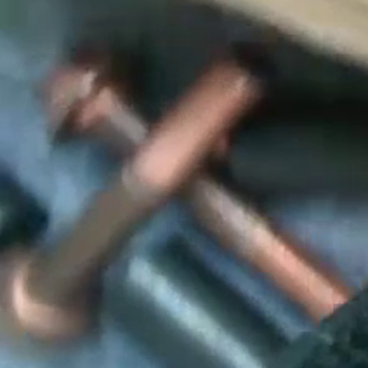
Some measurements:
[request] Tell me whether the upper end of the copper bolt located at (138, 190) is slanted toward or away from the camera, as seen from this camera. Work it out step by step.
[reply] Ends: upper (247, 71); lower (16, 327)
Axis, lower to upper (right, down, forward): x=0.50, y=-0.61, z=-0.62
Result: toward the camera
